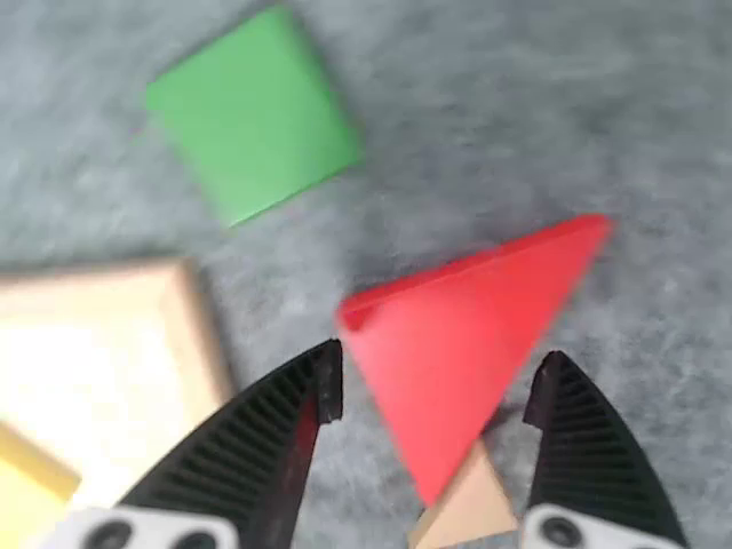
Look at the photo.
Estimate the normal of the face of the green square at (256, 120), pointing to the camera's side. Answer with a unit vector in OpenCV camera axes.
(-0.04, 0.36, -0.93)
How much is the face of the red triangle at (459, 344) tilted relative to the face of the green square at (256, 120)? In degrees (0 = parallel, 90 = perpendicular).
1°
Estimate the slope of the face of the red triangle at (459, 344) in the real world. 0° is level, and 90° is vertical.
1°
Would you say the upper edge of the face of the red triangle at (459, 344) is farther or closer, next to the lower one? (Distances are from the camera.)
Closer
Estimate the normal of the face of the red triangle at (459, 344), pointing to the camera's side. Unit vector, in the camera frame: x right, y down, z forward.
(-0.06, 0.37, -0.93)
